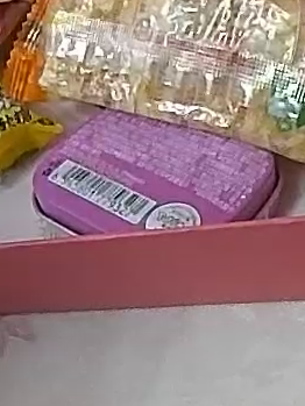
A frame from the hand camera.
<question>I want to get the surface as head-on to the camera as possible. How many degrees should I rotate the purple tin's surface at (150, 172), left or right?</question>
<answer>turn it 13° right</answer>
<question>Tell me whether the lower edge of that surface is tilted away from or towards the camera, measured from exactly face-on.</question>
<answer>towards the camera</answer>
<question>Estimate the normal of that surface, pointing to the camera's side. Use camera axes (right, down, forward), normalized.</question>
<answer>(-0.16, -0.67, -0.72)</answer>
